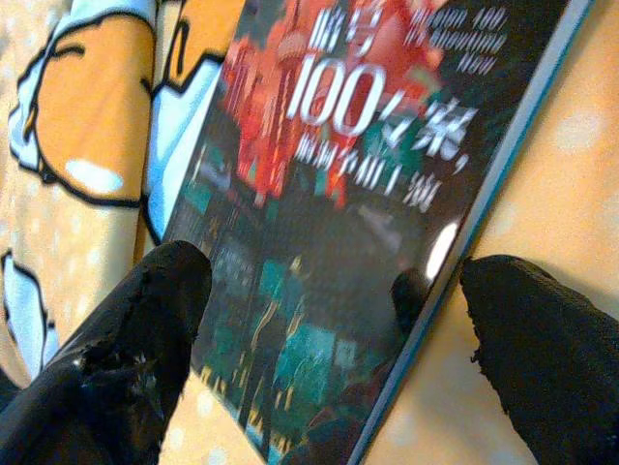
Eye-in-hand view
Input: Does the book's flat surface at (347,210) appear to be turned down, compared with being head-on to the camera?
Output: no
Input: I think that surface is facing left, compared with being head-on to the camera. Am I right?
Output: yes
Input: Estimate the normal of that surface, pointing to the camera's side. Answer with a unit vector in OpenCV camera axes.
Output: x=-0.65, y=-0.11, z=-0.75
